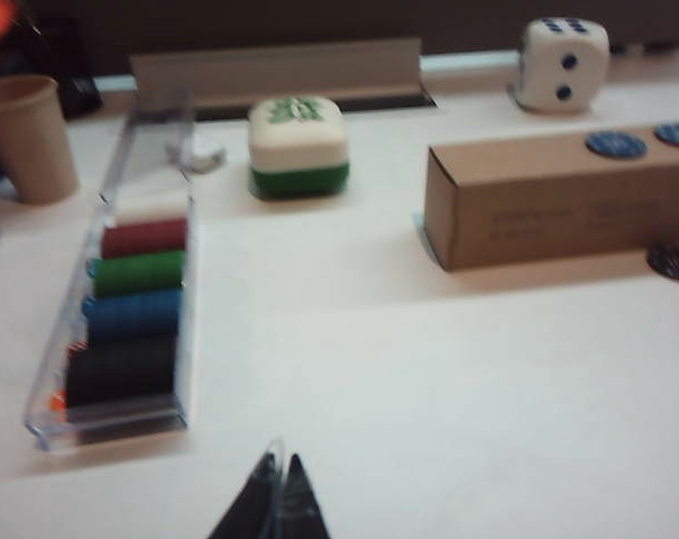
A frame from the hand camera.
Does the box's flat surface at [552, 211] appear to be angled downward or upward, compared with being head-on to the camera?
down
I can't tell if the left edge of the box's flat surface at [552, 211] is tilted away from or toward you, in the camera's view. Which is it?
toward
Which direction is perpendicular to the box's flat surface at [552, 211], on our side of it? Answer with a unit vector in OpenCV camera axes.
[0.14, 0.55, -0.82]
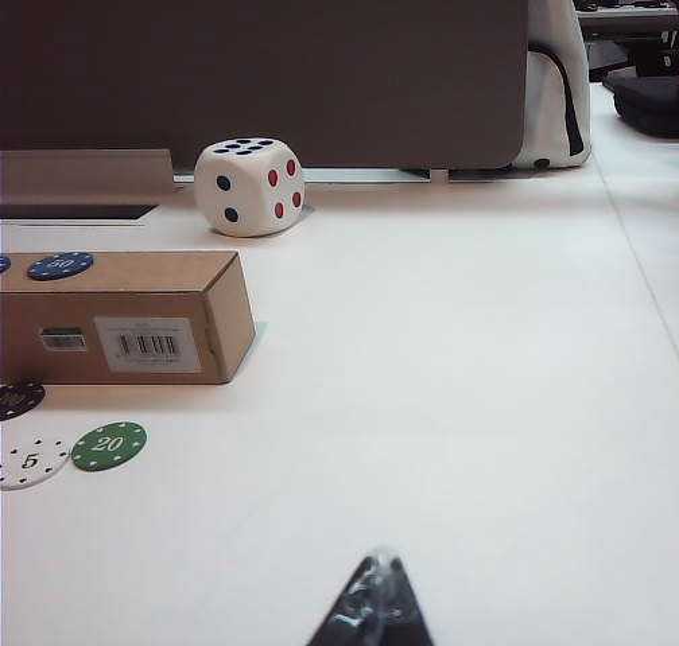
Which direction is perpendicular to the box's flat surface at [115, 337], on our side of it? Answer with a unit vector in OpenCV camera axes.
[-0.19, 0.46, -0.87]
